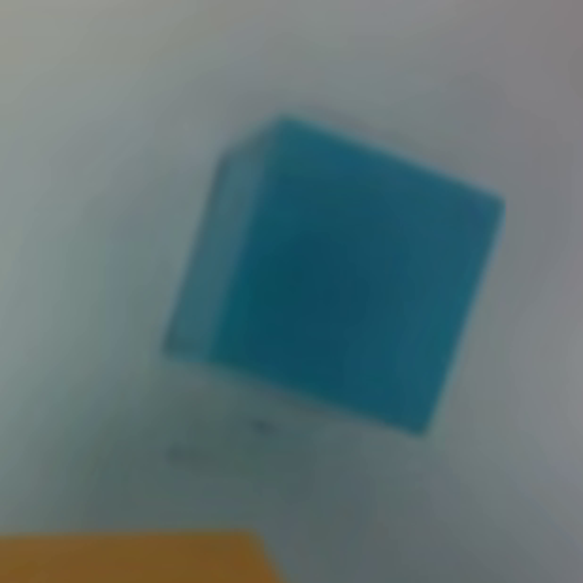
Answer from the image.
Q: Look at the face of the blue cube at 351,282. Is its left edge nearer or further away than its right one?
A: Nearer.
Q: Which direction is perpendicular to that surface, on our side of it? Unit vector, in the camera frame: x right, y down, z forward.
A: (0.31, 0.00, -0.95)
